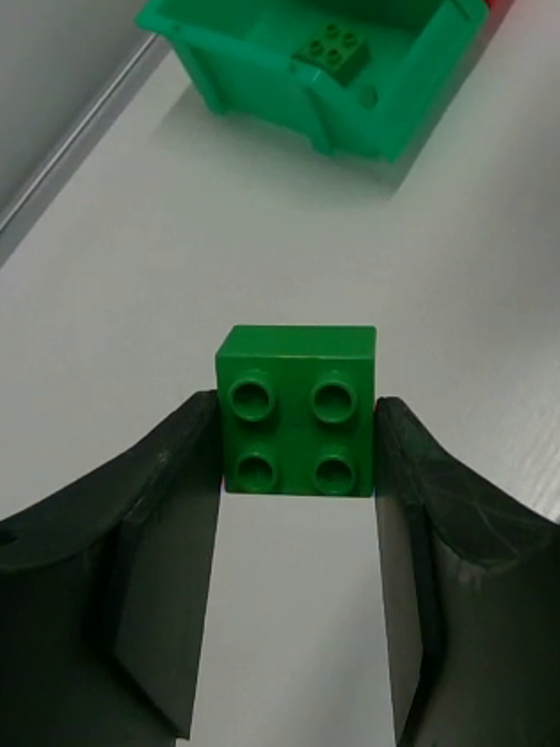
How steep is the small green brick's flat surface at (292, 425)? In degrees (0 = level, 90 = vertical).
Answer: 41 deg
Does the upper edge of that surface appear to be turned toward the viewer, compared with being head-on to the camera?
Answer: yes
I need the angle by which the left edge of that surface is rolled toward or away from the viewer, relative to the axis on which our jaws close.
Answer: away from the viewer by 4 deg
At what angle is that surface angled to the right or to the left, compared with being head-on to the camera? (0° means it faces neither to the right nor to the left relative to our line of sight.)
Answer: to the left by 8 deg
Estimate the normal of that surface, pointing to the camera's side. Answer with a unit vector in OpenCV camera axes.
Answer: (-0.14, 0.36, -0.92)
